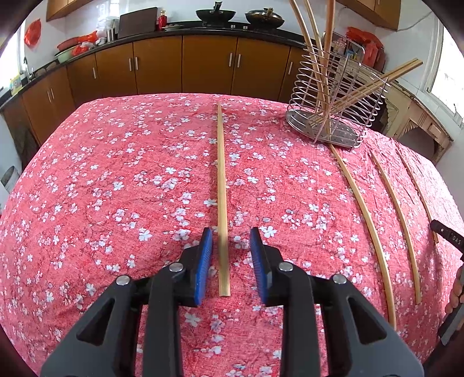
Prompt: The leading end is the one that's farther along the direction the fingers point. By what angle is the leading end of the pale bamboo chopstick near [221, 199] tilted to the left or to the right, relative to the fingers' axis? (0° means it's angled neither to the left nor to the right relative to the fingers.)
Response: Left by 4 degrees

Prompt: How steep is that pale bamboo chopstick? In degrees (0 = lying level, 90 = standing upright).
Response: 0 degrees

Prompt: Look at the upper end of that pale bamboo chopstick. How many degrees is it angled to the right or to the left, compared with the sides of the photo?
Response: Left by 2 degrees

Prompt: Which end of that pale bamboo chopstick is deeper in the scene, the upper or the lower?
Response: Upper

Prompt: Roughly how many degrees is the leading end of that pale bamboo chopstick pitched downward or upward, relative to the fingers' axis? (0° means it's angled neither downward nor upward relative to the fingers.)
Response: Up by 36 degrees

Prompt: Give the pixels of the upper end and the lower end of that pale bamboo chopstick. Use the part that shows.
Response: [220, 102] and [225, 296]

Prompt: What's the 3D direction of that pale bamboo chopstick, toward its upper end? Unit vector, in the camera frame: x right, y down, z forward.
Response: (-0.05, -0.78, 0.62)

